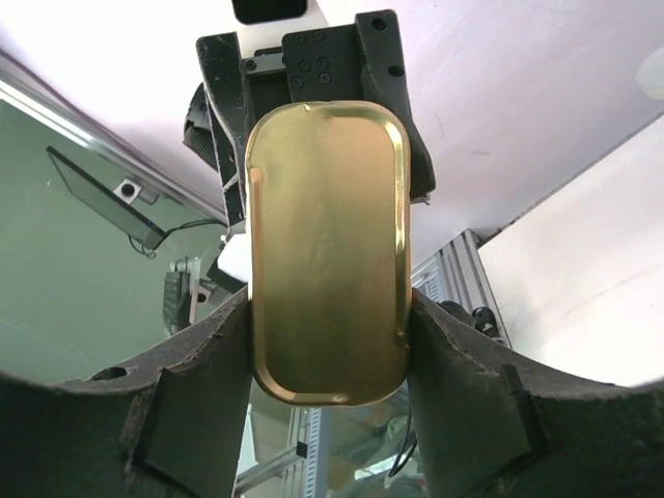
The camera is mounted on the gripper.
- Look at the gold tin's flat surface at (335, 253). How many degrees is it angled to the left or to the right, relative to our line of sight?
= To the left by 1 degree
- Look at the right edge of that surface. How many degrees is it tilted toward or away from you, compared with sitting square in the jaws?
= Toward me by 2 degrees
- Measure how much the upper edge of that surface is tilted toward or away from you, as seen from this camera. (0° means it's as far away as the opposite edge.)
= Toward me by 3 degrees
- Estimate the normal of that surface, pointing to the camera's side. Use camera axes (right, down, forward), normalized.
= x=-0.03, y=0.04, z=-1.00
